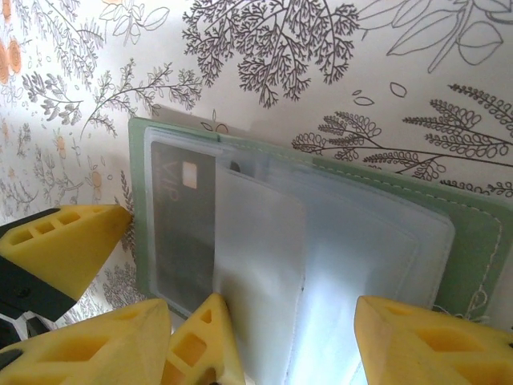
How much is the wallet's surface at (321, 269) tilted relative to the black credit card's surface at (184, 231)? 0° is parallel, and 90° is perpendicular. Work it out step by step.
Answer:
Normal (right, down, forward): x=-0.50, y=0.25, z=-0.83
Other normal: x=-0.60, y=0.23, z=-0.76
Result: 7 deg
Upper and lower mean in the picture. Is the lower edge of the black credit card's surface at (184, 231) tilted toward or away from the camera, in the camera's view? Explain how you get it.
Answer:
Normal (right, down, forward): x=-0.60, y=0.23, z=-0.76
Result: Away from the camera
